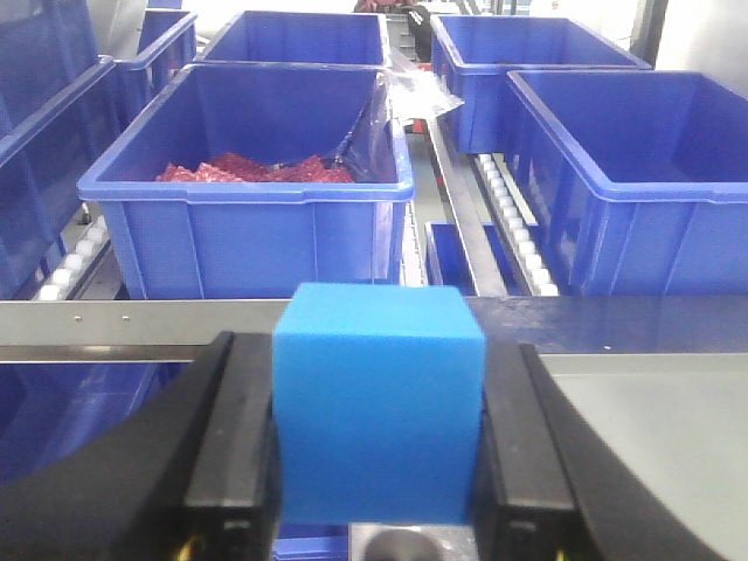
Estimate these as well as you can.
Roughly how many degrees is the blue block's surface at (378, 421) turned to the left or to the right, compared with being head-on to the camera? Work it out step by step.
Normal (right, down, forward): (0.00, 0.46, -0.89)
Result: 0 degrees
